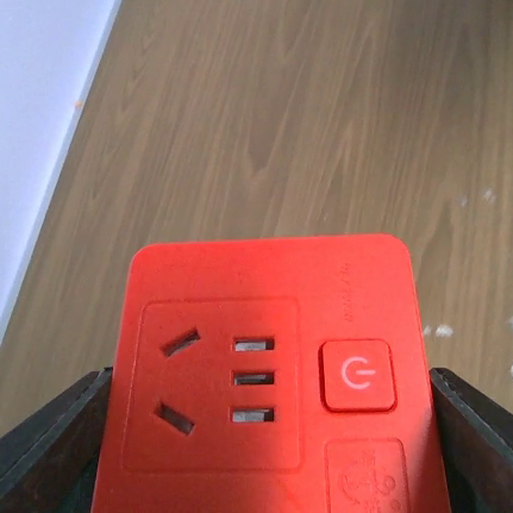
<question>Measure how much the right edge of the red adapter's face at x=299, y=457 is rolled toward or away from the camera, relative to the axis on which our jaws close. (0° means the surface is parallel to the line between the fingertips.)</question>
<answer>3 degrees toward</answer>
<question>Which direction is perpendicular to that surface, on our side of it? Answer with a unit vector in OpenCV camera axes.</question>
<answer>(-0.09, -0.43, -0.90)</answer>
